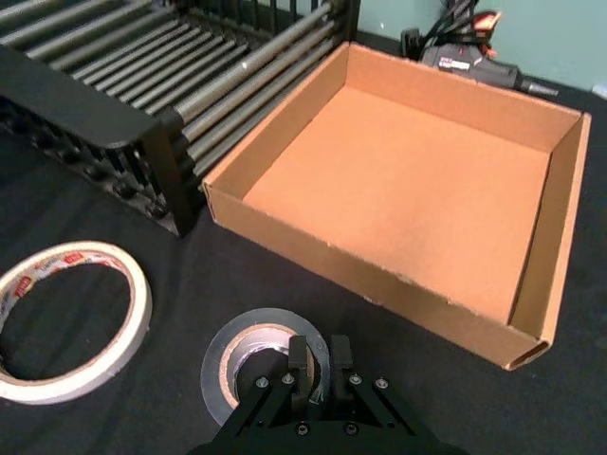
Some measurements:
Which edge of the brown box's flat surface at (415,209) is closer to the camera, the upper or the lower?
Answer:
The lower edge.
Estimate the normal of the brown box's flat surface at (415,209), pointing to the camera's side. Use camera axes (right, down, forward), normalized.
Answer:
x=0.02, y=-0.60, z=-0.80
